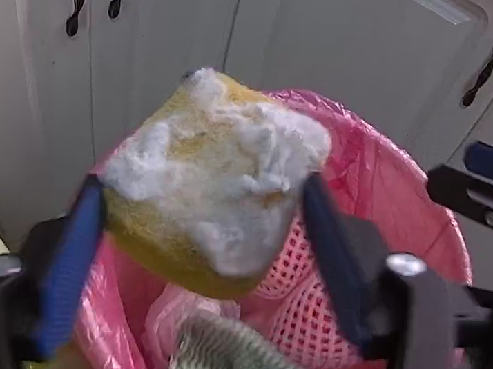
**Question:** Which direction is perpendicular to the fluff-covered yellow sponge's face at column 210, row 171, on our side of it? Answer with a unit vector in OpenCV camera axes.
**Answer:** x=0.11, y=-0.40, z=-0.91

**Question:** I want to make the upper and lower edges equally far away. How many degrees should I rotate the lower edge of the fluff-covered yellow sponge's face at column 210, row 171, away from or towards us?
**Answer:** Turn it 25 degrees away from us

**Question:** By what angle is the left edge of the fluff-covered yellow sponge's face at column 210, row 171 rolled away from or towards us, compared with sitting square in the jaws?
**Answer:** 0 degrees

